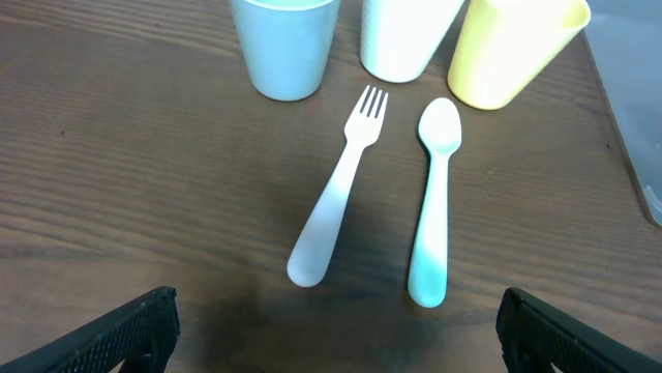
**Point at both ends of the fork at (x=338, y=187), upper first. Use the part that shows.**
(x=377, y=88) and (x=300, y=286)

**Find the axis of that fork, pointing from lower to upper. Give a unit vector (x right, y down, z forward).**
[0.32, -0.78, 0.53]

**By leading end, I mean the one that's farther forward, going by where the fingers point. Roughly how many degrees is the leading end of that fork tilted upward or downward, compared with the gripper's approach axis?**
Upward by 30°

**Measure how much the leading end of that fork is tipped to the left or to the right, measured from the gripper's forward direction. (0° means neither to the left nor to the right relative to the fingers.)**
To the right by 21°

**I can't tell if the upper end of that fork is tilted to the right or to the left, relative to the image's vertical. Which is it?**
To the right

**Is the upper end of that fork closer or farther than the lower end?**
Farther

